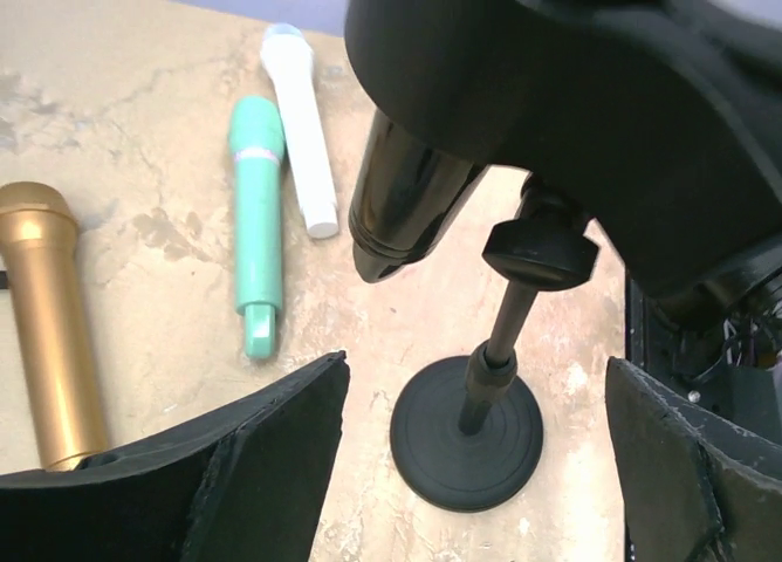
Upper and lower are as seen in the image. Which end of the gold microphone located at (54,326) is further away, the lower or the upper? upper
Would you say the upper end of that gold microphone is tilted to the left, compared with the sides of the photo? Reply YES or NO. YES
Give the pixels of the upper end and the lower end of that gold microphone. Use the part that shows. (31,182) and (76,468)
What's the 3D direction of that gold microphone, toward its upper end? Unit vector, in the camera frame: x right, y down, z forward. [-0.35, -0.84, 0.42]
